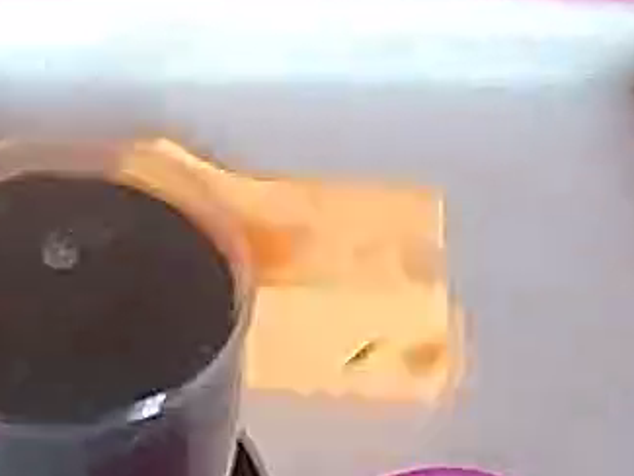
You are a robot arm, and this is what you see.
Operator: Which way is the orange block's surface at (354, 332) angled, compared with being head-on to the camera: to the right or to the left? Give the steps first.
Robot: Normal (right, down, forward): x=0.12, y=0.66, z=-0.74
Result: To the right
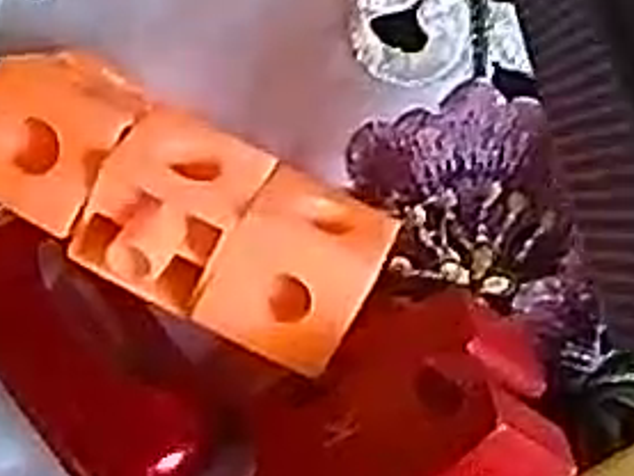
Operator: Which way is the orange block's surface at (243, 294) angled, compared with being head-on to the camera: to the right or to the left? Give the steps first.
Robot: Normal (right, down, forward): x=-0.23, y=0.31, z=-0.92
Result: To the left
